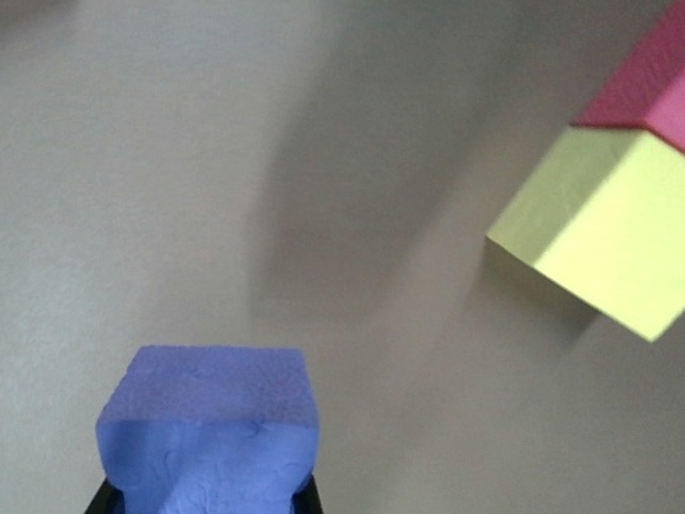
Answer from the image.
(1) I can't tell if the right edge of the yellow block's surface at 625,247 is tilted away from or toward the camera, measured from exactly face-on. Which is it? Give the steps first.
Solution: Normal (right, down, forward): x=0.08, y=0.23, z=-0.97
Result: away
